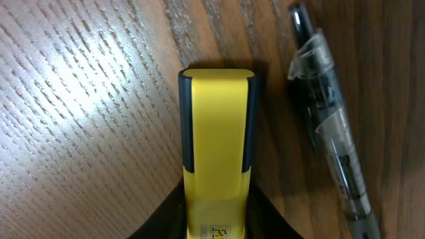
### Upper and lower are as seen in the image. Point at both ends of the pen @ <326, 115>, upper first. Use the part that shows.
<289, 6> and <367, 238>

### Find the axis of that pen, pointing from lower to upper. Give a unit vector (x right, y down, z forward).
x=-0.46, y=-0.81, z=-0.35

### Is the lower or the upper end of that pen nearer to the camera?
Upper

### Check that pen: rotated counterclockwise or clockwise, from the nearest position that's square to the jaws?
CCW

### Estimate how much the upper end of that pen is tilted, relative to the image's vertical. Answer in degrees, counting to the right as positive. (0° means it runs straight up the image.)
-18

